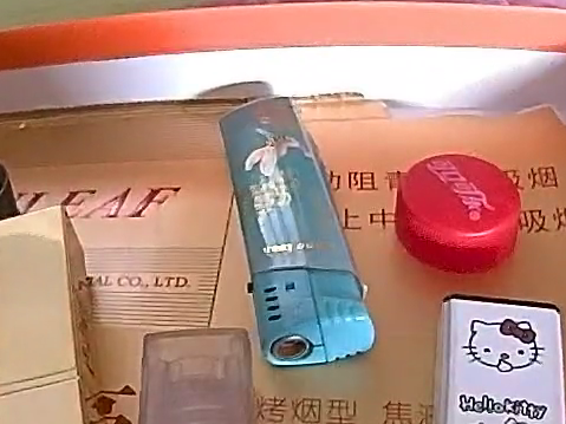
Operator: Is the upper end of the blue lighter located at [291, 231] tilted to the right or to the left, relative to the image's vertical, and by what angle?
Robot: Left by 14°.
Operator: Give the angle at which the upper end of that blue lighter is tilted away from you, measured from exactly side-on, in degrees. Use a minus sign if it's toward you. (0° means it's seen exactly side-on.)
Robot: 48
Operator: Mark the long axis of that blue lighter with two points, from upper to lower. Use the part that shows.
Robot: [257, 100] and [322, 363]
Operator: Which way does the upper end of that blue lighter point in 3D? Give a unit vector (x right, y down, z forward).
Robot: [-0.16, -0.65, 0.74]
